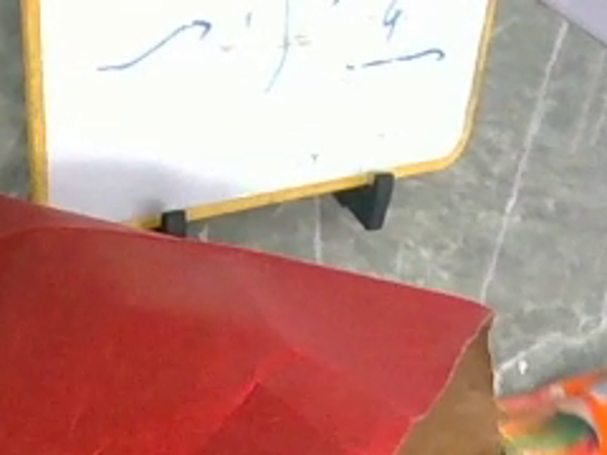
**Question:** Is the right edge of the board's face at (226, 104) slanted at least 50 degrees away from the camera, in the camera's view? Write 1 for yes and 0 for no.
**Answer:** 0

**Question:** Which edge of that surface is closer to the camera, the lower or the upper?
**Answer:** Upper

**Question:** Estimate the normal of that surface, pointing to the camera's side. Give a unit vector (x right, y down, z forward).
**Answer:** (0.69, 0.28, -0.67)

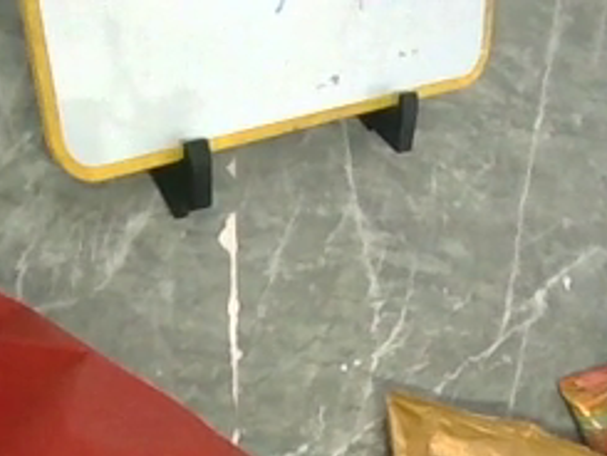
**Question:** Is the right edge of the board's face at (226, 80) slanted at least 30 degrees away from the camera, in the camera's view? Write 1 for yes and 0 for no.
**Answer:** 1

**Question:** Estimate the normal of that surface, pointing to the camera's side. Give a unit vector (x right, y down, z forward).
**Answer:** (0.69, 0.23, -0.69)

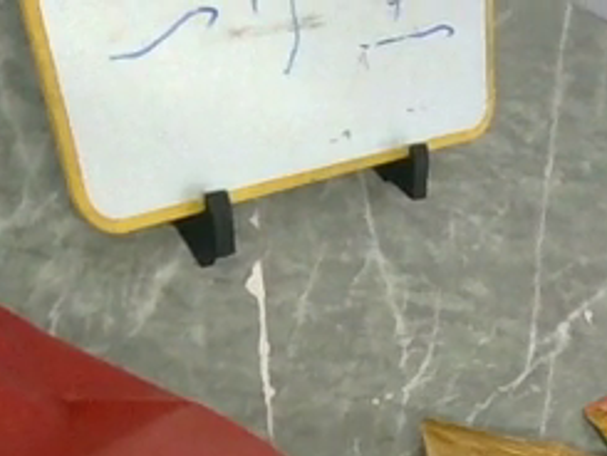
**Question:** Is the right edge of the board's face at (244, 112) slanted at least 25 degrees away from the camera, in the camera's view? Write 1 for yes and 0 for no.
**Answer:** 1

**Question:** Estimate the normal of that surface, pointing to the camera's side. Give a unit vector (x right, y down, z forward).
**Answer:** (0.66, 0.12, -0.74)

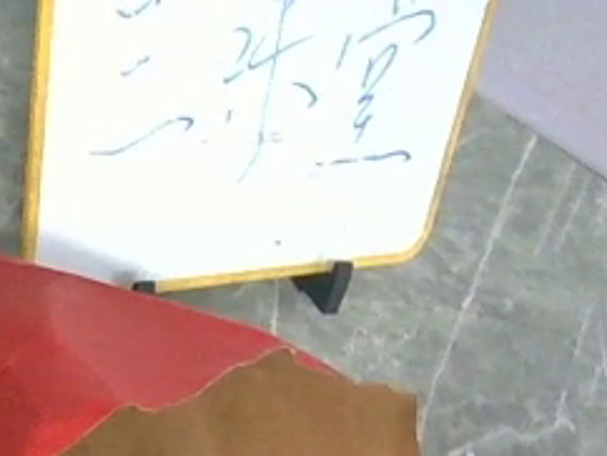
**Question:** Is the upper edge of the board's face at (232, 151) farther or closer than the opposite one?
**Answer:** Closer

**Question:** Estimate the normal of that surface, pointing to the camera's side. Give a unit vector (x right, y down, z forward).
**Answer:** (0.70, 0.25, -0.67)

